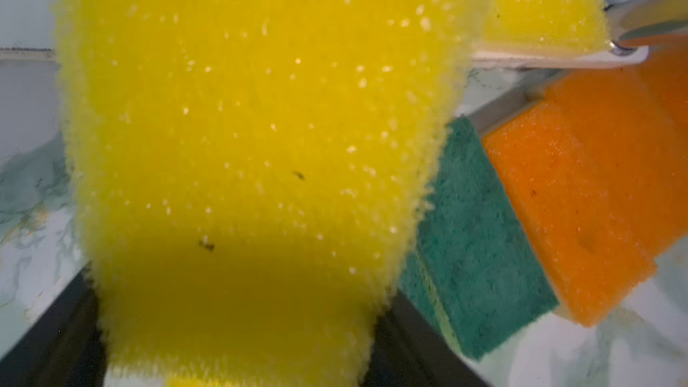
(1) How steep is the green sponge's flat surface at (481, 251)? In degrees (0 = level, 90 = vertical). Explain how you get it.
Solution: Normal (right, down, forward): (0.42, 0.09, -0.90)
Up: (0.37, 0.08, -0.92)
Result: 3 degrees.
